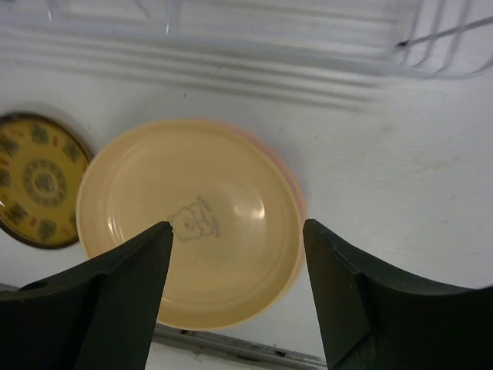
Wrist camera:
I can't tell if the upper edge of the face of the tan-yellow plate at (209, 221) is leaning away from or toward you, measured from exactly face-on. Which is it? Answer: toward
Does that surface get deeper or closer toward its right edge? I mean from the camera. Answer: closer
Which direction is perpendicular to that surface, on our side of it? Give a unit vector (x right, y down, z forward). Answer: (-0.13, 0.26, -0.96)
